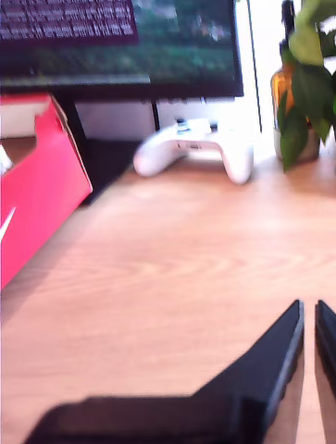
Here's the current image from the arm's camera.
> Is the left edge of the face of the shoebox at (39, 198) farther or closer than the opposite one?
closer
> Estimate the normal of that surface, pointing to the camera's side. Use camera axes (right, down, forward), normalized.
[0.94, 0.01, -0.34]
